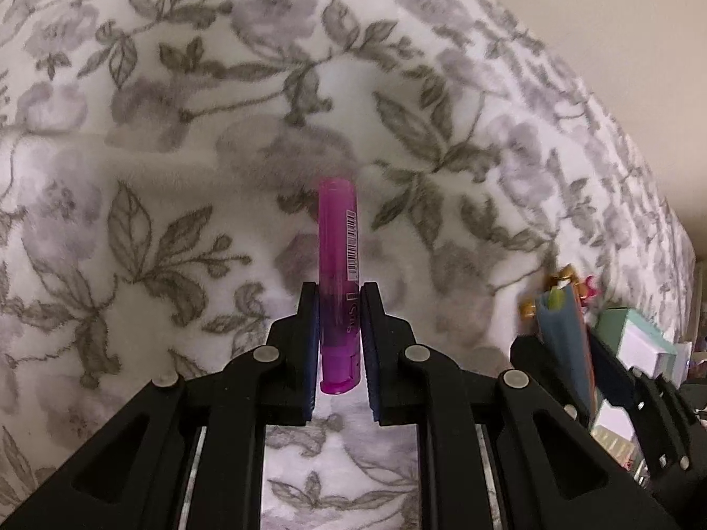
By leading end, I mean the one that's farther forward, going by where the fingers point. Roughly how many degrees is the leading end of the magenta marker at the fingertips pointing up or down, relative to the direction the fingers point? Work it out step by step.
Ends: upper (337, 177); lower (338, 394)
Axis, lower to upper (right, down, forward): [-0.01, -1.00, 0.03]
Fingers: [-0.06, -0.42, 0.90]
Result: 63 degrees up
